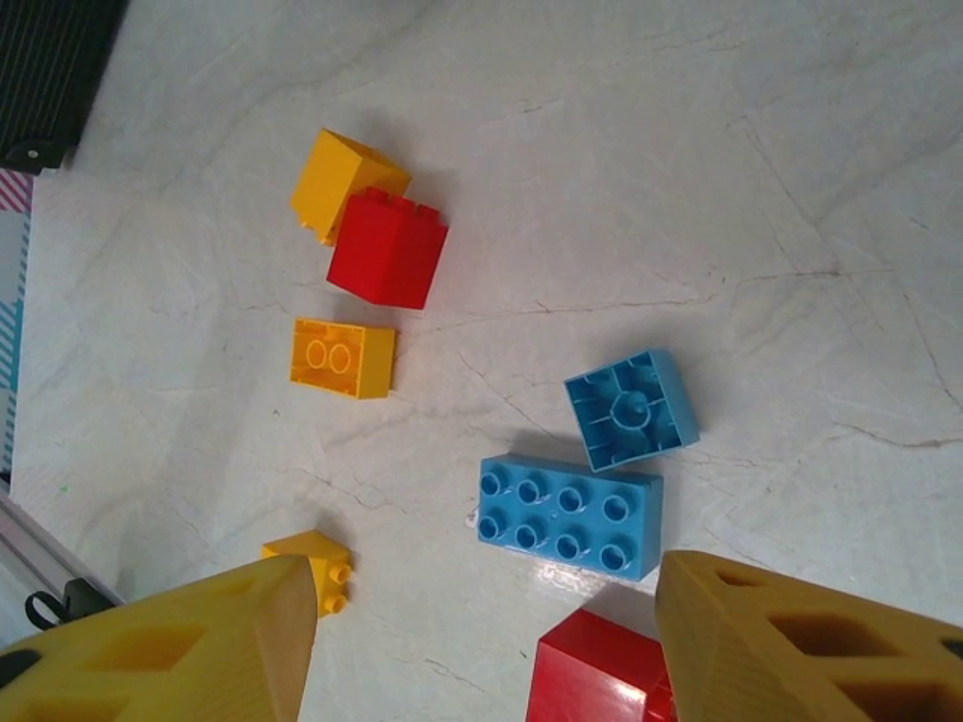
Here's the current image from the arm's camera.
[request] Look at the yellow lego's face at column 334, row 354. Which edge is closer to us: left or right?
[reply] right
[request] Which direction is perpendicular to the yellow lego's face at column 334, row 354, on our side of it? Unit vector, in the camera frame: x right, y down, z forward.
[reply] [-0.55, 0.00, -0.83]
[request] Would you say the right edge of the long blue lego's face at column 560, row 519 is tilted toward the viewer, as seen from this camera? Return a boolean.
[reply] true
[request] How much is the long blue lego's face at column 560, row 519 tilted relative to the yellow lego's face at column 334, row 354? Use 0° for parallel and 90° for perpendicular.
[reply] 1°
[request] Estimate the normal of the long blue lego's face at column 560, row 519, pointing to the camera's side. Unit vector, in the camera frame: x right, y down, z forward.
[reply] [-0.56, -0.02, -0.83]
